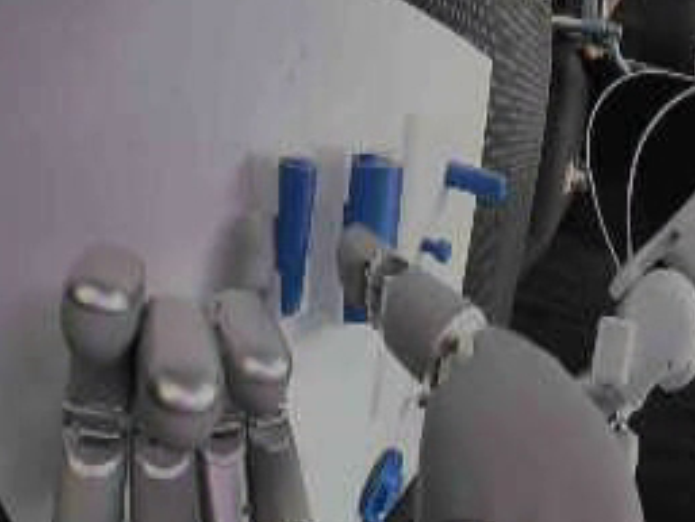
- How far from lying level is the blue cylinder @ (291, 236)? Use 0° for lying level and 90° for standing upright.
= 7°
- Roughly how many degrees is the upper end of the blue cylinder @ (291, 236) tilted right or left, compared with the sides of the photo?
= right by 2°
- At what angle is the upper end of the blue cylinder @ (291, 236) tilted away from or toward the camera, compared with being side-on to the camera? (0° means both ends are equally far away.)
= toward by 24°
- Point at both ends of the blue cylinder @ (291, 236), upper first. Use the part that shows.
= (294, 157) and (288, 315)
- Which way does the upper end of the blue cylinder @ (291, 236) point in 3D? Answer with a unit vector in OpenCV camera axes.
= x=0.12, y=-0.89, z=-0.43
